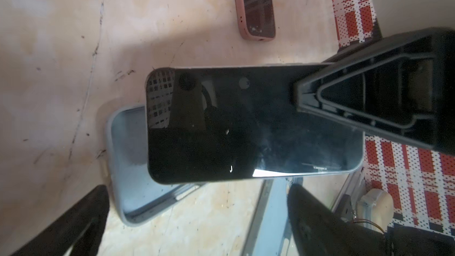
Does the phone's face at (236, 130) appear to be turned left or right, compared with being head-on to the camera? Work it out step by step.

Normal (right, down, forward): x=0.27, y=0.17, z=-0.95
Result: right

